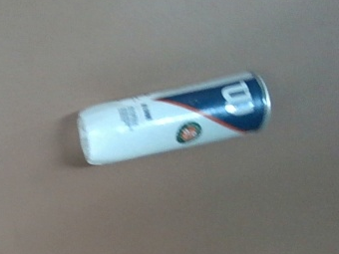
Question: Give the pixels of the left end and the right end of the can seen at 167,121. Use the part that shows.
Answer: 80,142 and 269,97

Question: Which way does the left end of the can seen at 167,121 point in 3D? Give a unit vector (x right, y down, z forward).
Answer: [-0.93, 0.20, -0.32]

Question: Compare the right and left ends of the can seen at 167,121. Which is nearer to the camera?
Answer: the left end

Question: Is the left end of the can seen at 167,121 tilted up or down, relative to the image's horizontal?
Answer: down

